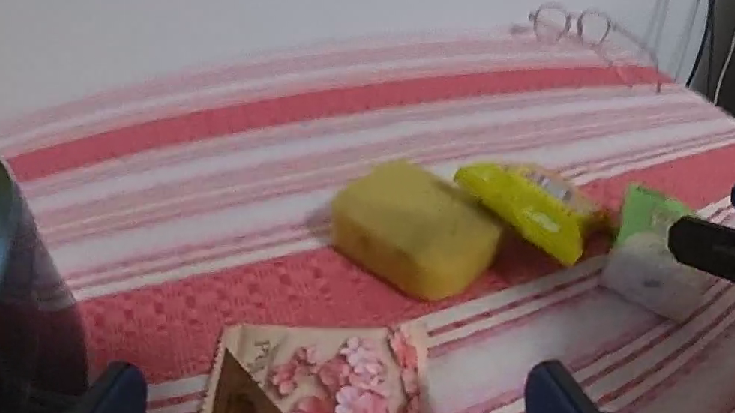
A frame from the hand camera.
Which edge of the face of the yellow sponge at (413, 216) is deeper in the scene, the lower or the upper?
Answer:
upper
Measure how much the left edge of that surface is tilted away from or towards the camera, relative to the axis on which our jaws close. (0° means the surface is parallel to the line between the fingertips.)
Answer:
2 degrees away
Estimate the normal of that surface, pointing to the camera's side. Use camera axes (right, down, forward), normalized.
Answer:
[0.03, -0.74, -0.67]
